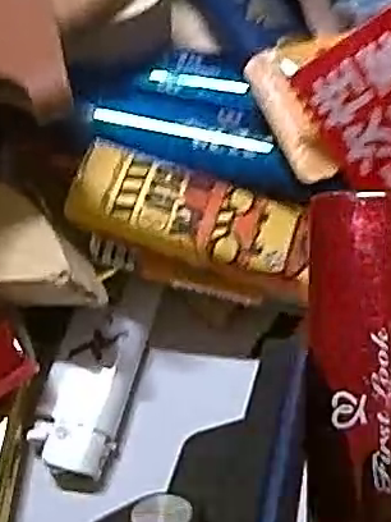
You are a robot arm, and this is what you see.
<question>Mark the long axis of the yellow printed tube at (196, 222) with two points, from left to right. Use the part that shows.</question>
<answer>(75, 175) and (318, 268)</answer>
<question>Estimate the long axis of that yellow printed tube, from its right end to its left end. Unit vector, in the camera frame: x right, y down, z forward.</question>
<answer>x=-0.91, y=-0.35, z=0.22</answer>
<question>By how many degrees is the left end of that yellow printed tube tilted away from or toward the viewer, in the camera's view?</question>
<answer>Away from the viewer by 14 degrees</answer>
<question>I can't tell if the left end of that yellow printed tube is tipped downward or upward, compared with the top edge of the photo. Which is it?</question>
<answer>Upward</answer>
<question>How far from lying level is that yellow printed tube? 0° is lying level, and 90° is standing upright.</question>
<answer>6 degrees</answer>
